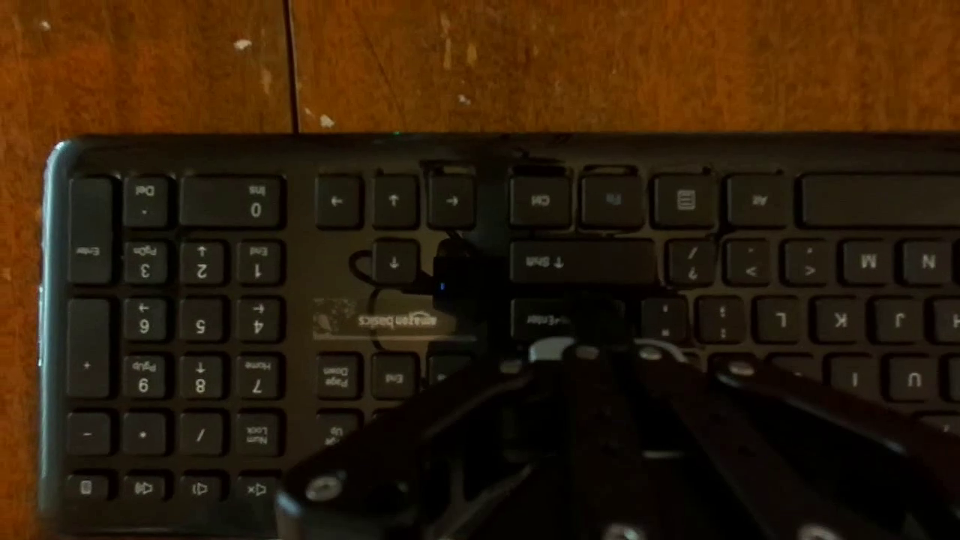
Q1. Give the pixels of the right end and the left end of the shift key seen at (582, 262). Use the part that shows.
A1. (657, 259) and (510, 265)

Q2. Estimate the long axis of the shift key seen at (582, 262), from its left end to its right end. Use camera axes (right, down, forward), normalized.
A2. x=1.00, y=-0.04, z=-0.02

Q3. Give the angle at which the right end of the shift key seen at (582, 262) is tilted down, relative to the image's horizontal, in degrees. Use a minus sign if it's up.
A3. -2

